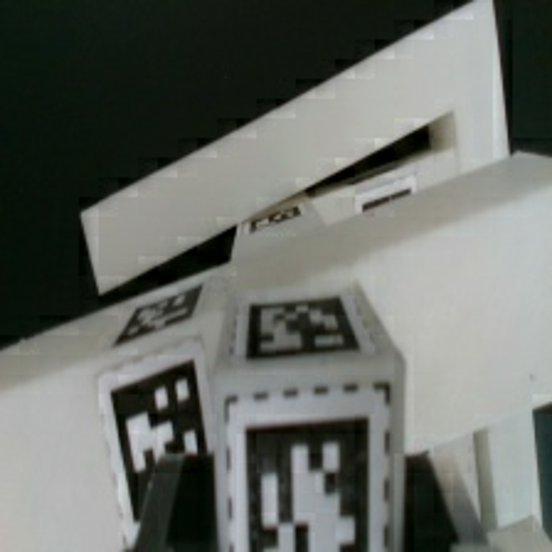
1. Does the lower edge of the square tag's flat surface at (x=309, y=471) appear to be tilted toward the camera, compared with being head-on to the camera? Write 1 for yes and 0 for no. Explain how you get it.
Normal (right, down, forward): (0.03, 0.21, -0.98)
Result: 0
